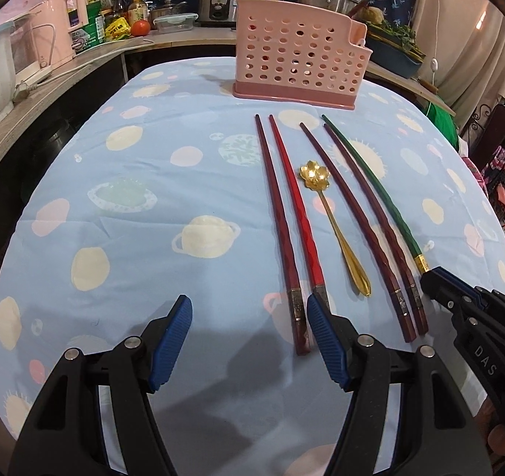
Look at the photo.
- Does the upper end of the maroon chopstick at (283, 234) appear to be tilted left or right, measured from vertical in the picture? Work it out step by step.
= Ends: upper (256, 114); lower (303, 355)
Result: Left.
